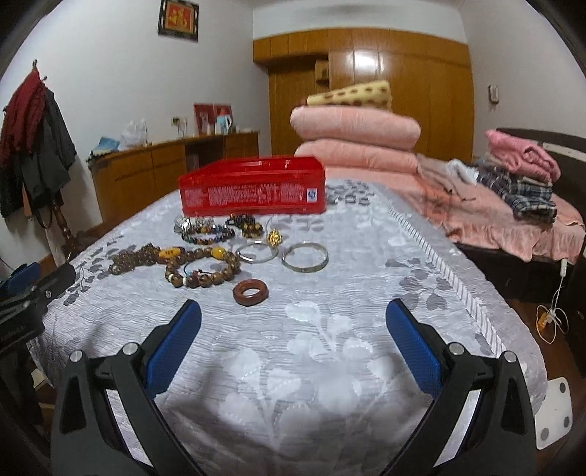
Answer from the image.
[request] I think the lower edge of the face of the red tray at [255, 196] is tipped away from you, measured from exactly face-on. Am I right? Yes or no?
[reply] Yes.
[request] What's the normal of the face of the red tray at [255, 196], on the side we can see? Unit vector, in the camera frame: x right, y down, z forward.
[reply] [-0.02, 0.43, -0.90]
